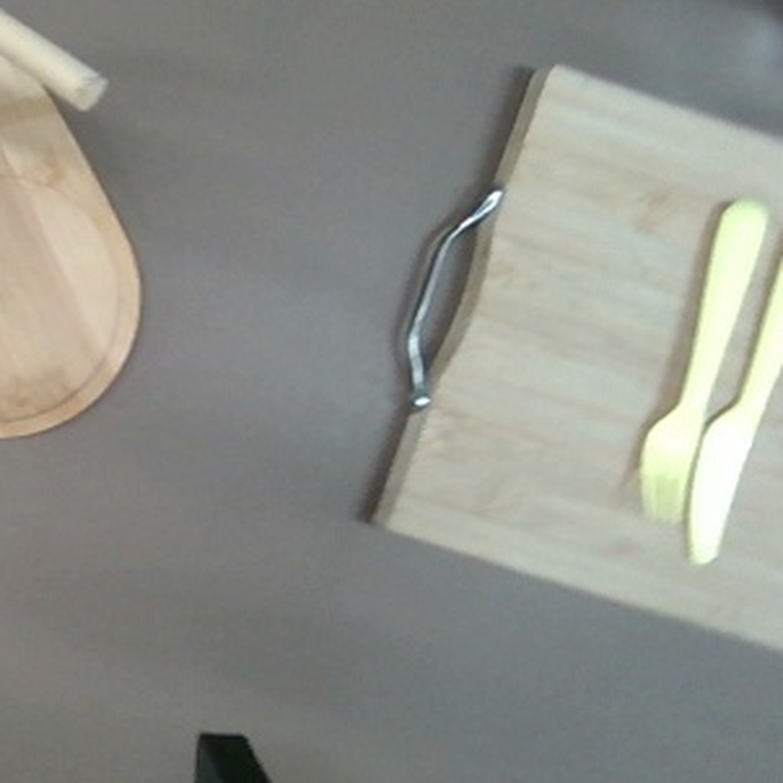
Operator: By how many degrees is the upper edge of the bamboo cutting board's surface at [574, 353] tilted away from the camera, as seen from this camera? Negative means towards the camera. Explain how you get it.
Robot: Normal (right, down, forward): [0.41, 0.09, -0.91]
Result: -4
